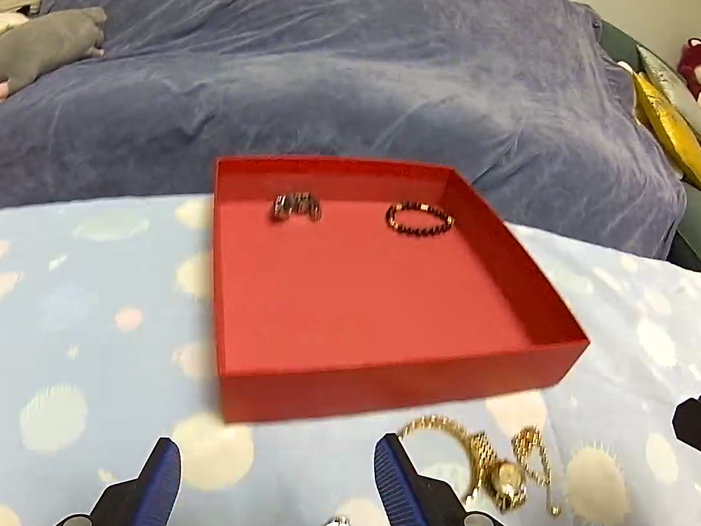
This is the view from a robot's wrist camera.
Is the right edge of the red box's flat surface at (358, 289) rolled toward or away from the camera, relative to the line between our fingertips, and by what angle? away from the camera by 2°
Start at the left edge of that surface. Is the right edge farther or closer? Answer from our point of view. farther
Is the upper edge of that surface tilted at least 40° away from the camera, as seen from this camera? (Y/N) Y
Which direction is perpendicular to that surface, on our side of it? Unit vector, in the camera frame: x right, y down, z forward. (0.17, -0.77, -0.61)
